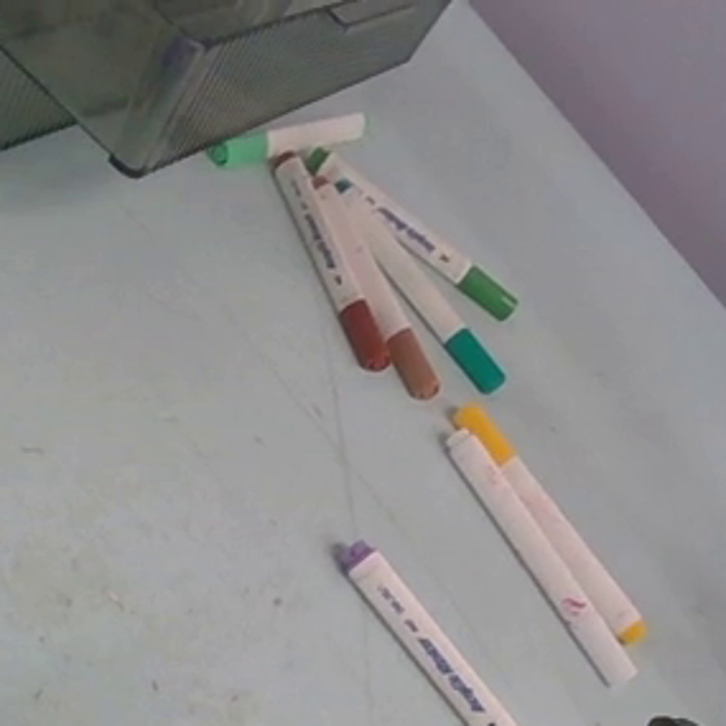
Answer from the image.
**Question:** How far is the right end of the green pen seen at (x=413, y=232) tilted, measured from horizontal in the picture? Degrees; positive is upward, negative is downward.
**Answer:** -40

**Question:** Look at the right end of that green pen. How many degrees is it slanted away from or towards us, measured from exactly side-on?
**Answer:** 5° away

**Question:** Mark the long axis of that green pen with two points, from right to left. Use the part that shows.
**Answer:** (x=511, y=313) and (x=312, y=148)

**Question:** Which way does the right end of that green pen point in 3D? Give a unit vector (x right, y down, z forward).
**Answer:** (0.79, 0.61, 0.11)

